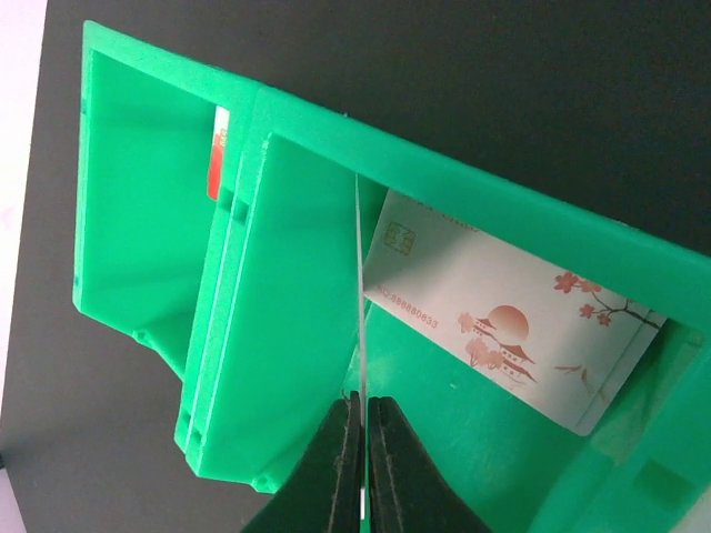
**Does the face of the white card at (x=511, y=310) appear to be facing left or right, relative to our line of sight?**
left

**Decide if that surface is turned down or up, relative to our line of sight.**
down

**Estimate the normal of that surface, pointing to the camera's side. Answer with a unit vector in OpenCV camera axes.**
x=-0.62, y=0.13, z=-0.77

